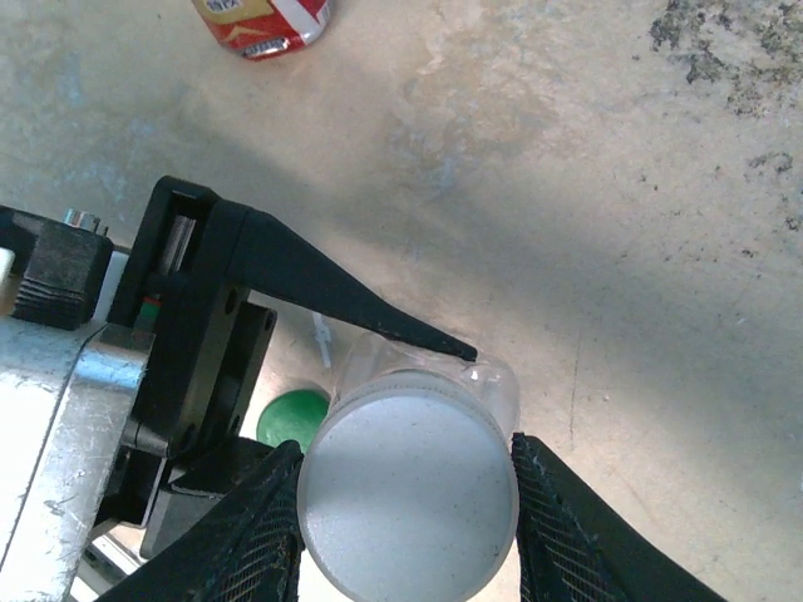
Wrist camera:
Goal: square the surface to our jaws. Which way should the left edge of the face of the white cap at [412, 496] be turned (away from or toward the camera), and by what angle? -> 0°
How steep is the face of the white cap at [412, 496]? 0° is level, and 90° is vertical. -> 4°
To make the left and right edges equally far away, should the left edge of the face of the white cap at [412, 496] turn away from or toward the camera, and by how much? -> 0°
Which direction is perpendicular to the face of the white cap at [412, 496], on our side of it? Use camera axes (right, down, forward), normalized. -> (-0.02, -0.10, -1.00)
